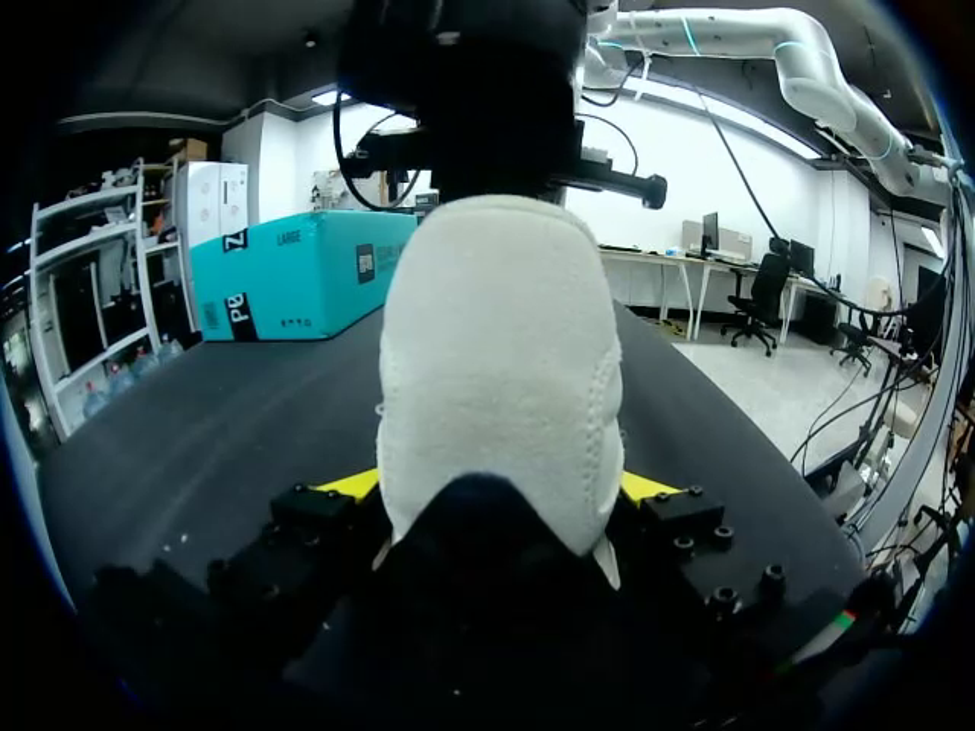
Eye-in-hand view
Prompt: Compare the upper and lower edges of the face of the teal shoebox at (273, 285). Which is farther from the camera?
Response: lower

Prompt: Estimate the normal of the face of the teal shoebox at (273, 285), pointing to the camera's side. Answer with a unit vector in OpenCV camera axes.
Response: (-0.06, 0.42, -0.90)

